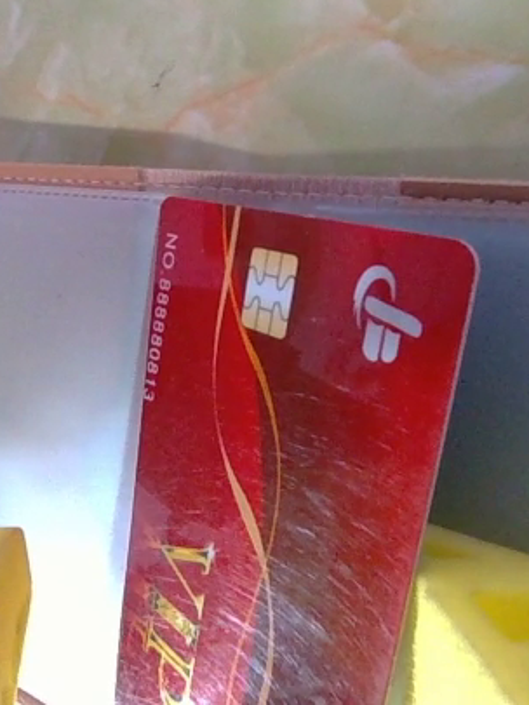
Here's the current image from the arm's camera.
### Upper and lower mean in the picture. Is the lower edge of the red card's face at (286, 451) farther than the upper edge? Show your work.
Normal (right, down, forward): [-0.54, 0.15, -0.83]
Result: yes

